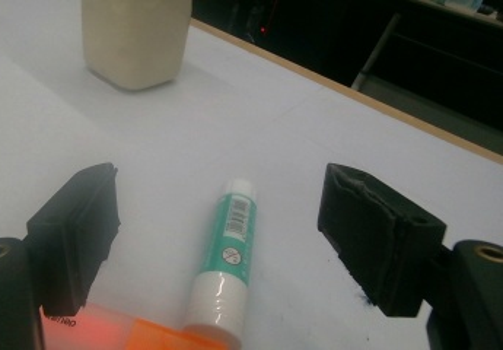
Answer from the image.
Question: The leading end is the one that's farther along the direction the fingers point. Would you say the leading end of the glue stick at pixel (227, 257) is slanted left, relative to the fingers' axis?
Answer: nope

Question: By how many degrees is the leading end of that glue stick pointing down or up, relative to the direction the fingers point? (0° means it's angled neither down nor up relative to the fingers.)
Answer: up by 21 deg

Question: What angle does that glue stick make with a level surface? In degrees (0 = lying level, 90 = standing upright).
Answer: 0 deg

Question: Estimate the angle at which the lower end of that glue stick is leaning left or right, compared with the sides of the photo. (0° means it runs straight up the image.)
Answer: left by 11 deg

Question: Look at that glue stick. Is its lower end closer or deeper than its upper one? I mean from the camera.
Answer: closer

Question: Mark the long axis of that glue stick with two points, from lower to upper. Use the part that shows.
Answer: (211, 344) and (241, 179)

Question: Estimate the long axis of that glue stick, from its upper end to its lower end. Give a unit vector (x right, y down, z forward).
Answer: (-0.09, 0.60, -0.79)

